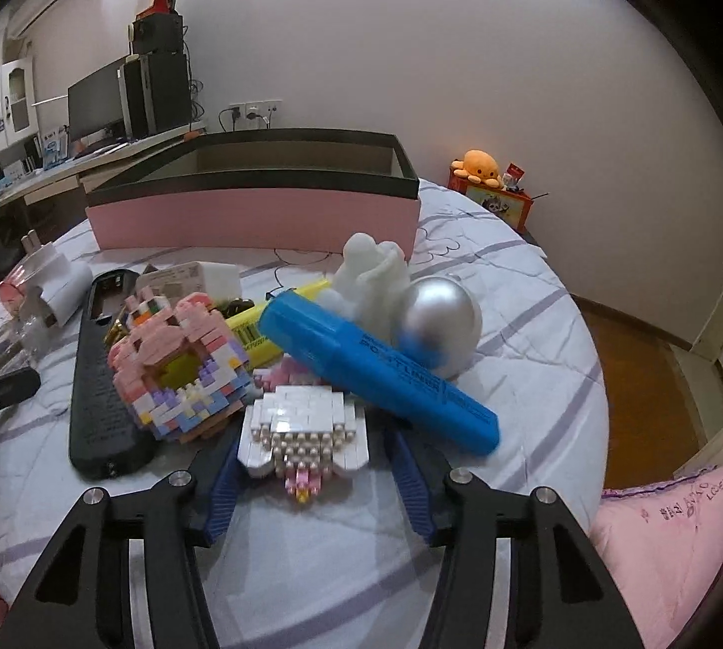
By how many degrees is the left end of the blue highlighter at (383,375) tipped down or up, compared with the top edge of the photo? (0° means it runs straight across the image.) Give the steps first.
Ends: left (265,307); right (498,443)
Result: 30 degrees up

